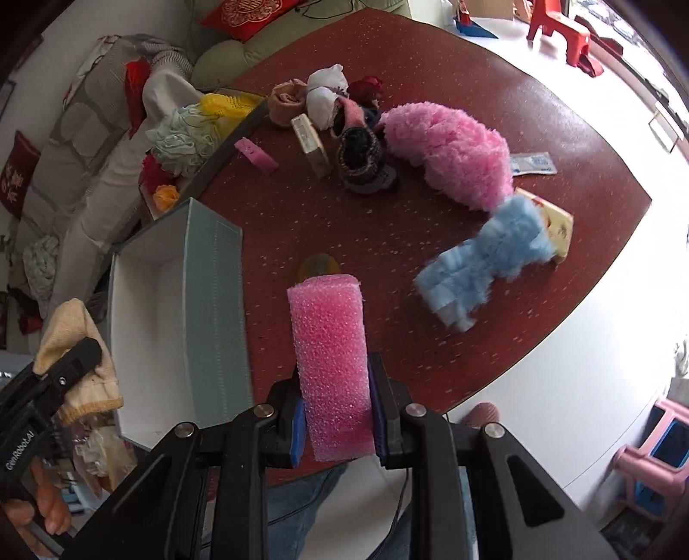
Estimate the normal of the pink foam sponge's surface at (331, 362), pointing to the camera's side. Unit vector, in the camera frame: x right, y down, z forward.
x=0.01, y=-0.03, z=-1.00
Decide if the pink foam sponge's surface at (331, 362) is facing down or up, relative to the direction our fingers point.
up
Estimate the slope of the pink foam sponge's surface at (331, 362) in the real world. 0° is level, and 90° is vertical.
21 degrees
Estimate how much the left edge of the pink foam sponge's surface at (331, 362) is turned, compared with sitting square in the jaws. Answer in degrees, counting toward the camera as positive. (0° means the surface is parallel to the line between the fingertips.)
-1
